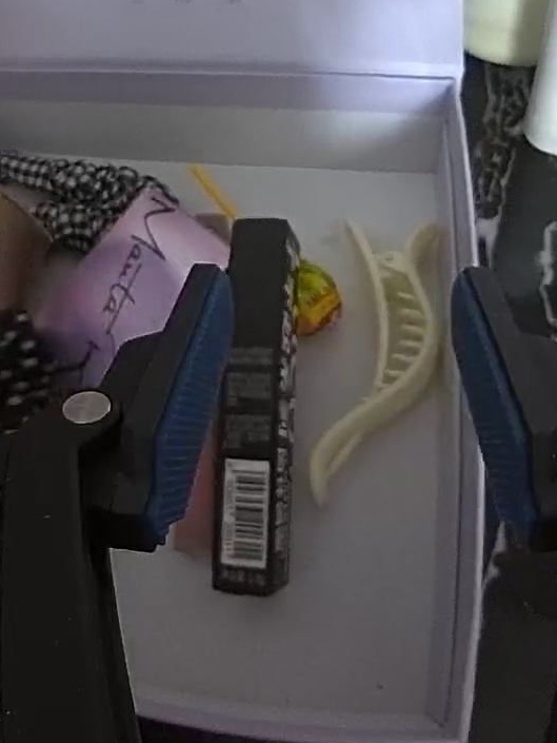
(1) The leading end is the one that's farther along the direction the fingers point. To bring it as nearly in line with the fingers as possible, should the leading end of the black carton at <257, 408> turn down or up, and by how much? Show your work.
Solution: Ends: upper <269, 218>; lower <250, 594>
Axis, lower to upper (right, down, forward): (0.05, -0.98, 0.18)
Fingers: (0.08, -0.61, 0.79)
Result: turn it down by 42°
